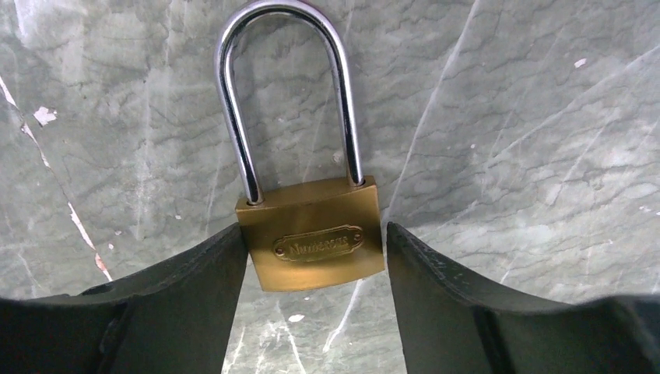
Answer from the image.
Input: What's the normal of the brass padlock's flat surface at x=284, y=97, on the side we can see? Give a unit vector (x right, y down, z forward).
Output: x=0.06, y=0.46, z=-0.88
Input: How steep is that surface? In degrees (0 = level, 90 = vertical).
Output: 0 degrees
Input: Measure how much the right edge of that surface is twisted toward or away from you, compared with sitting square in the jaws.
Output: away by 4 degrees
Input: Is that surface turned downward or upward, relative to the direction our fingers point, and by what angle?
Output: up by 23 degrees
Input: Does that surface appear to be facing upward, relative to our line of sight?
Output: no
